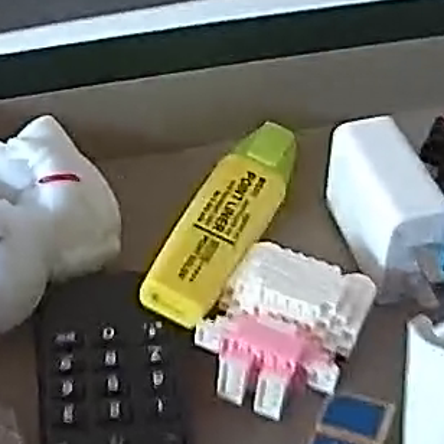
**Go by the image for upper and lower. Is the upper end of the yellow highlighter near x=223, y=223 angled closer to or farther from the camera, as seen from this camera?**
farther

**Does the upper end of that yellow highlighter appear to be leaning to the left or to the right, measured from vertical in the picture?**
right

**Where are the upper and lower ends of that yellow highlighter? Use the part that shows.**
x=283, y=126 and x=163, y=319

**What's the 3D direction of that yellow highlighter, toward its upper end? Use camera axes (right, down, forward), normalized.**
x=0.36, y=-0.57, z=0.74

